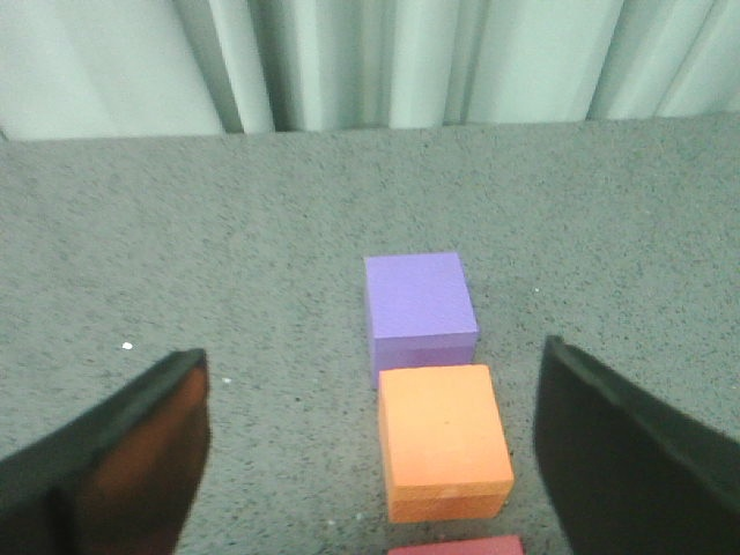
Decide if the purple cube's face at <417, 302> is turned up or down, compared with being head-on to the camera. up
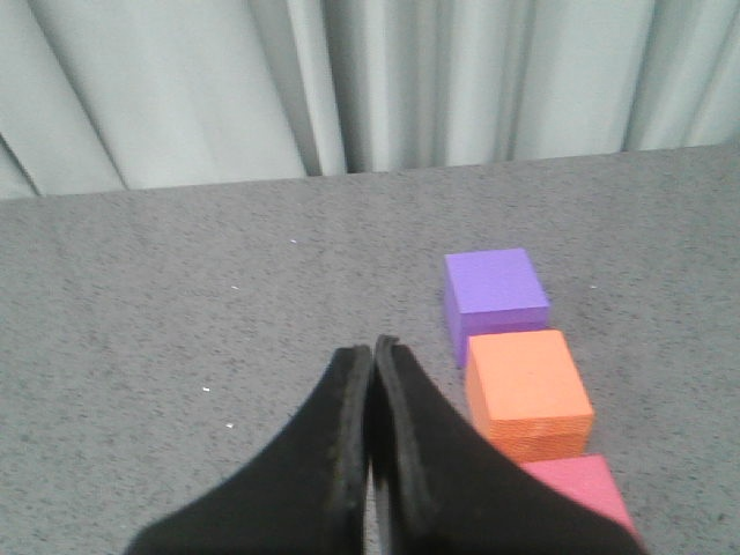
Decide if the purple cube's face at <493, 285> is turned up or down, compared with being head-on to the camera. up
